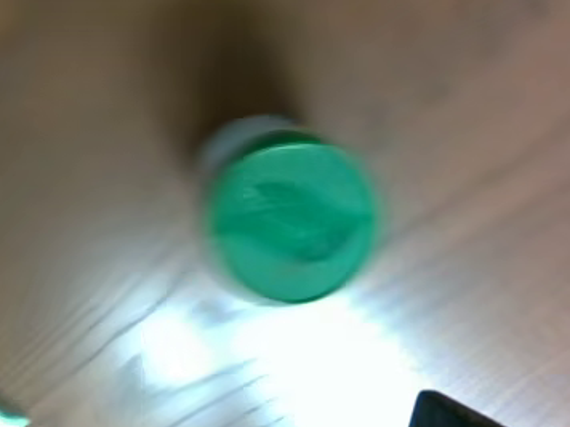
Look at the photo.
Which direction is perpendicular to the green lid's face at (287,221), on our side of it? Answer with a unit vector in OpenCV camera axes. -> [0.22, 0.14, -0.97]
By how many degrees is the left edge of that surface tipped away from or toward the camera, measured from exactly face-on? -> 13° toward the camera
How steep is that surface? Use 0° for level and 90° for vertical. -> 9°
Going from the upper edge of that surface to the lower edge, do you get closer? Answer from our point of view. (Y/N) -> N
